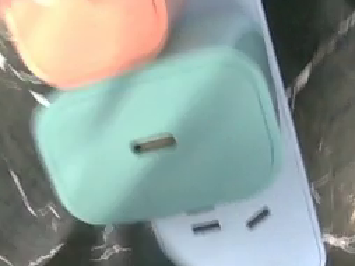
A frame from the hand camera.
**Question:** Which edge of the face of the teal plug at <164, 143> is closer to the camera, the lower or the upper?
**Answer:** upper

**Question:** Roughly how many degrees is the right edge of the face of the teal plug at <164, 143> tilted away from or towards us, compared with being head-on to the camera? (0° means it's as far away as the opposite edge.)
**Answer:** towards by 7°

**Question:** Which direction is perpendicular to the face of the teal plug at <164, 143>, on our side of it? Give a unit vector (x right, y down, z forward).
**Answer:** x=-0.08, y=0.37, z=-0.93

